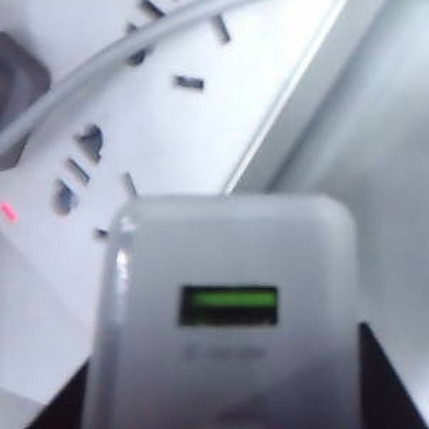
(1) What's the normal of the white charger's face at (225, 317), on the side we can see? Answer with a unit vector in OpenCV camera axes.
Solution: x=-0.19, y=-0.13, z=-0.97
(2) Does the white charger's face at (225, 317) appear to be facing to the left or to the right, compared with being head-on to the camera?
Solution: to the left
